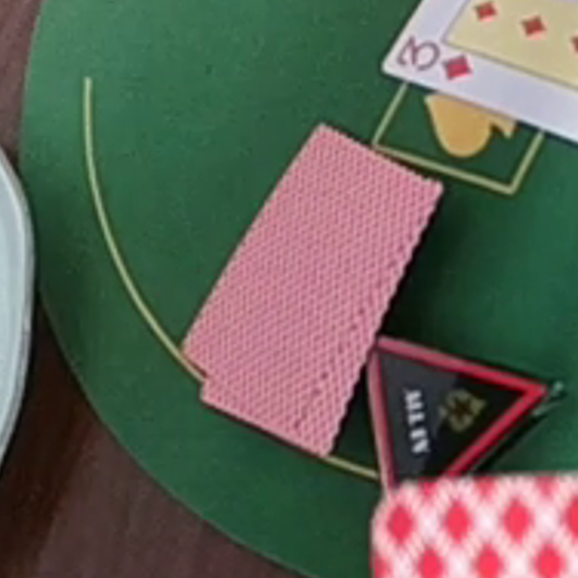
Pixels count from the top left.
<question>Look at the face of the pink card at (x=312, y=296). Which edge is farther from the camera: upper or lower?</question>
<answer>Upper.</answer>
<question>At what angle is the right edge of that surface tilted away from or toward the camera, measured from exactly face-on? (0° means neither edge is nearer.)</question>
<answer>Toward by 39 deg.</answer>
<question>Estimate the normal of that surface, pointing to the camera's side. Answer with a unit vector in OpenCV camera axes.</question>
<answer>x=-0.62, y=-0.32, z=-0.72</answer>
